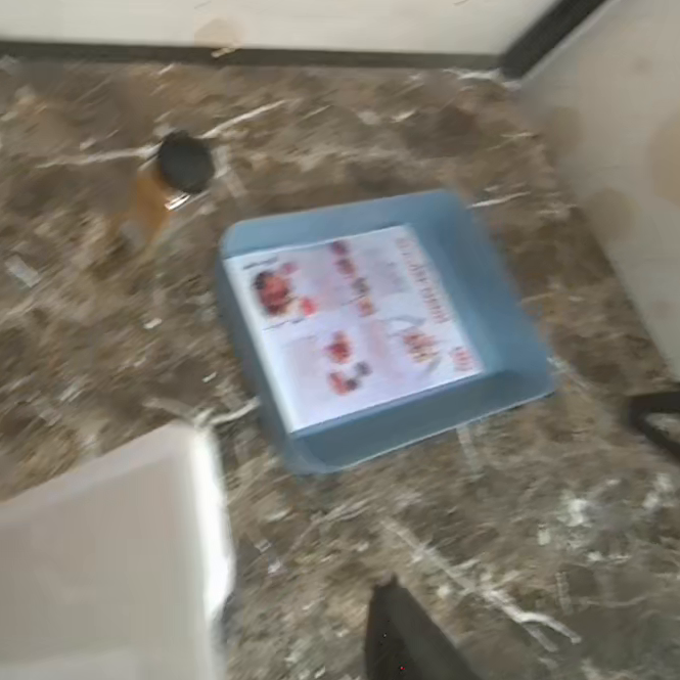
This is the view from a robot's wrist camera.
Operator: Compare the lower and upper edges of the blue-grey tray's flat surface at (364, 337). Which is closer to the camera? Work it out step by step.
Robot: Normal (right, down, forward): x=0.54, y=-0.36, z=-0.77
Result: the lower edge
